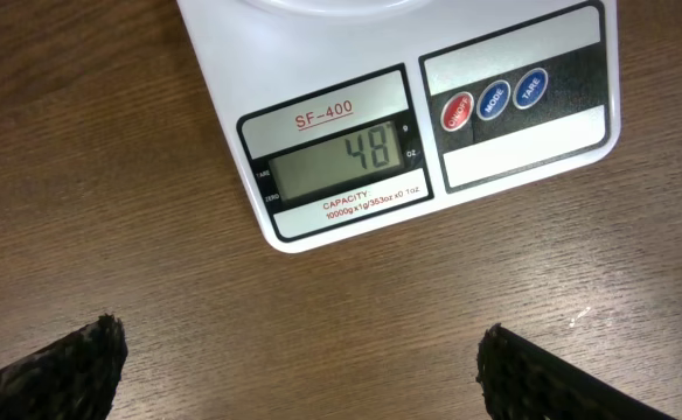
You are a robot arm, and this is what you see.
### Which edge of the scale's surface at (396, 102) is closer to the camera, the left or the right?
the left edge

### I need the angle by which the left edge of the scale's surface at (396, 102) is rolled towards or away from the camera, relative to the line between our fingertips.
towards the camera by 1 degree

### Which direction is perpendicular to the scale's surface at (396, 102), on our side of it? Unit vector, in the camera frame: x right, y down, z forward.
x=0.09, y=0.31, z=-0.95

